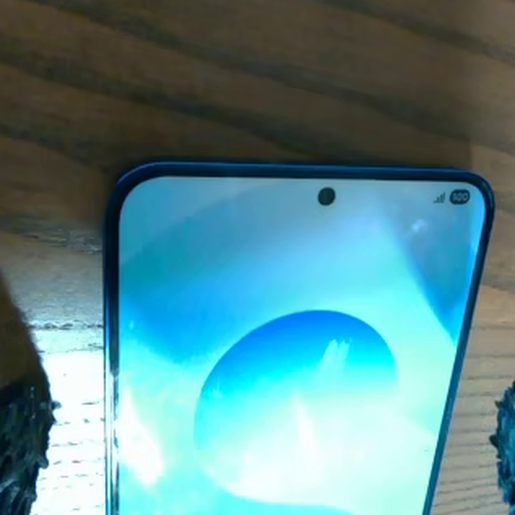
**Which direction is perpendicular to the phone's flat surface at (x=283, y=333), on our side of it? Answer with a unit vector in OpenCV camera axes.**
x=0.27, y=0.35, z=-0.90

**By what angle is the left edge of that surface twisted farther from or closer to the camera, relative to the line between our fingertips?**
closer by 18°

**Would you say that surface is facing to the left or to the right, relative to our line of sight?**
right

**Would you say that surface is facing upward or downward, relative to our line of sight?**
down

